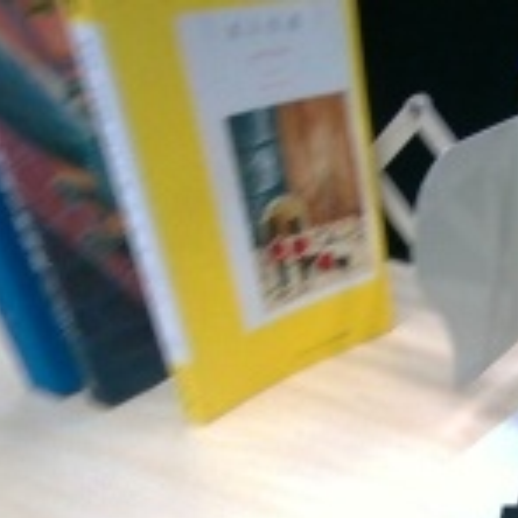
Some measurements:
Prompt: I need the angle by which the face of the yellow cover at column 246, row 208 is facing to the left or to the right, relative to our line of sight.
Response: 36 degrees to the right.

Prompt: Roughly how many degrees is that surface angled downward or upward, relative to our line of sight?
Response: 13 degrees downward.

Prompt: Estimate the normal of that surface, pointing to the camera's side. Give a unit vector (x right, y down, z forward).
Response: (0.59, 0.23, -0.78)

